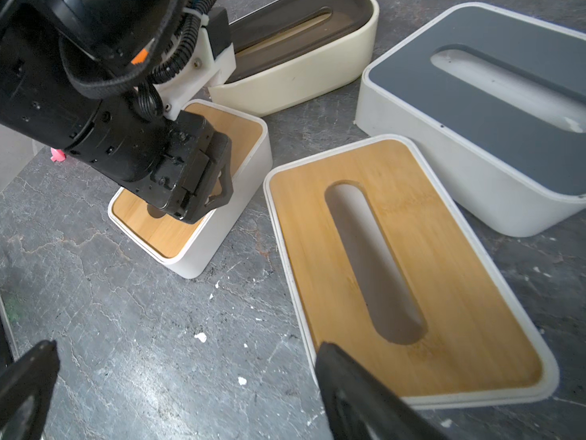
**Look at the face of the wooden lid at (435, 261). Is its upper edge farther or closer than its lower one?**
farther

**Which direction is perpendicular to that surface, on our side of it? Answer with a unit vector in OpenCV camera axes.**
x=-0.06, y=-0.39, z=-0.92

